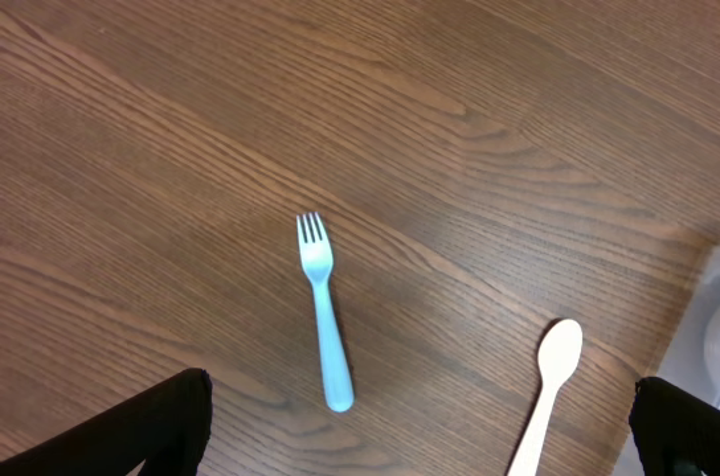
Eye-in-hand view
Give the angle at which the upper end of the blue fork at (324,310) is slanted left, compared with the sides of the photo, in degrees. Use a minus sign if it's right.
9
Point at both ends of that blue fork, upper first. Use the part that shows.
(310,213) and (340,412)
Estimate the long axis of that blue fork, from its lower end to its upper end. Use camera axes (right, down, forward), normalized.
[-0.16, -0.98, 0.11]
